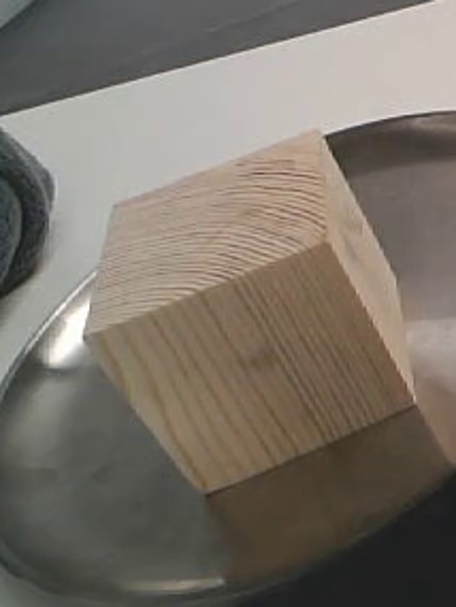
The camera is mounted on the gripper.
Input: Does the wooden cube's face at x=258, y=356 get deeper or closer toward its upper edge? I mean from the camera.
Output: closer
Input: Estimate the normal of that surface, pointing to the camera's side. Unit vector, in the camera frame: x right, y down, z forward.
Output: x=0.01, y=0.58, z=-0.81
